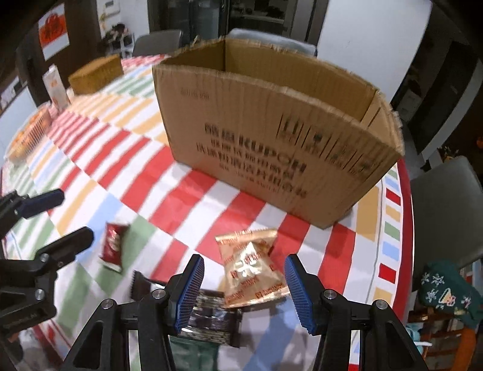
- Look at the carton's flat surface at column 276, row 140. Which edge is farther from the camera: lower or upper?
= lower
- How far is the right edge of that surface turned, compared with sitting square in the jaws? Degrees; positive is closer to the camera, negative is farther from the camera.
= 27
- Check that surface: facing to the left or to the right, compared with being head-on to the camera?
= left
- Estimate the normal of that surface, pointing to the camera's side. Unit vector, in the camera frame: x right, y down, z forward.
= x=-0.46, y=0.73, z=-0.50
